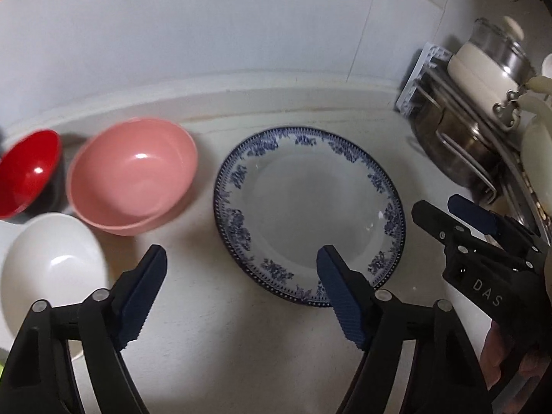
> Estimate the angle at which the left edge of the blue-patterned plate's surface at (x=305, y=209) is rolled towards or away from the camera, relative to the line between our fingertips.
3° towards
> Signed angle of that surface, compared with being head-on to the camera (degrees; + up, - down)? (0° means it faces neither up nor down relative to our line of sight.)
31
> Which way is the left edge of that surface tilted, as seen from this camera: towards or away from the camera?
towards
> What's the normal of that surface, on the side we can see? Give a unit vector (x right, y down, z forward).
x=0.19, y=-0.50, z=-0.84
